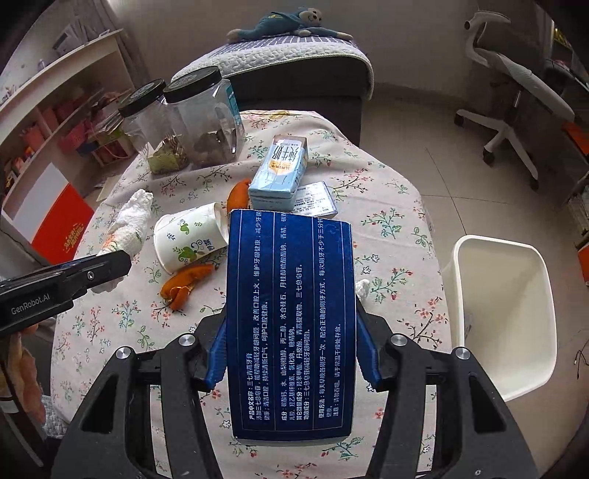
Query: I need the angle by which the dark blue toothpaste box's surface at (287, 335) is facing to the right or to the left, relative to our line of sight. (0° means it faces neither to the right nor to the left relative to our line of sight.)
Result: To the right by 5 degrees
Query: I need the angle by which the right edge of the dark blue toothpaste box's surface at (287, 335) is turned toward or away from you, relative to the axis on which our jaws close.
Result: Away from me by 7 degrees
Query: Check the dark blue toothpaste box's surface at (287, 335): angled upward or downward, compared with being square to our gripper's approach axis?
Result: Upward
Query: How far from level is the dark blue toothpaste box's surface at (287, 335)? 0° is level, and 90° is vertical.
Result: 20 degrees
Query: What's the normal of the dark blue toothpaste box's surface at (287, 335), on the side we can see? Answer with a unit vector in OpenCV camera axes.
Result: [0.12, -0.27, -0.95]
